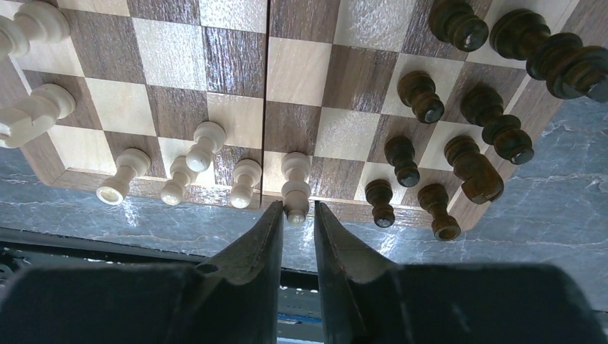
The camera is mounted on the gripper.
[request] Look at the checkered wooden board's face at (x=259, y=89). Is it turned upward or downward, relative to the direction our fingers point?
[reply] Up
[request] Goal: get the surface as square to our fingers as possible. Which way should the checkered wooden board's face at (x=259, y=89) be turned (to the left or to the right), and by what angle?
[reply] Turn it 3° right
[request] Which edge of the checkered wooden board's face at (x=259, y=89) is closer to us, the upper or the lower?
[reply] Upper
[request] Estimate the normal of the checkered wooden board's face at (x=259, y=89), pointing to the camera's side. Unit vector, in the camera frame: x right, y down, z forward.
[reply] x=-0.04, y=0.64, z=-0.77
